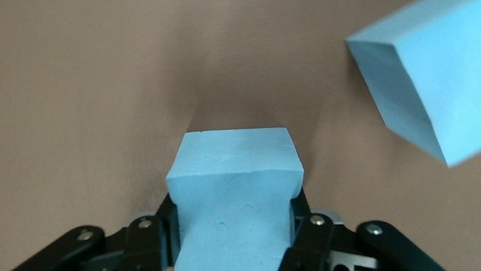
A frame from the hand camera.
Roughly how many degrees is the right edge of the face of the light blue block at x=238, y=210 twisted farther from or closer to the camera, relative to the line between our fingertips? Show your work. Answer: Normal (right, down, forward): [0.00, 0.29, -0.96]
Line between the fingertips: [1.00, -0.01, -0.05]
Result: 3 deg farther.
